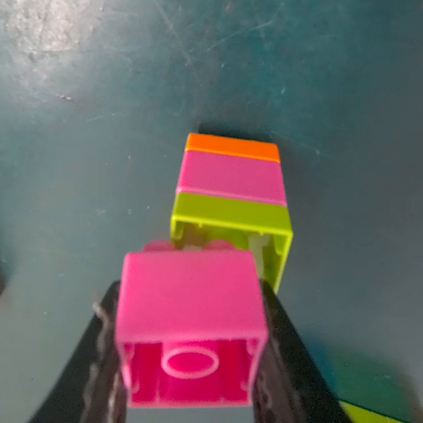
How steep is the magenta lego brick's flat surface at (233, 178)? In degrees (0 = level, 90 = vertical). 84 deg
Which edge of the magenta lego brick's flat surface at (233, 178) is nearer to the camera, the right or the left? left
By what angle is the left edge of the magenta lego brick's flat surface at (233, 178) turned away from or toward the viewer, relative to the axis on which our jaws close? toward by 5 deg
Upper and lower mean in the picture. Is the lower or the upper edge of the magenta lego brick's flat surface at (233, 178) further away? upper
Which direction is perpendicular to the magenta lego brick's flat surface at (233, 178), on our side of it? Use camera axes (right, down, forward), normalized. x=0.14, y=-0.65, z=-0.75
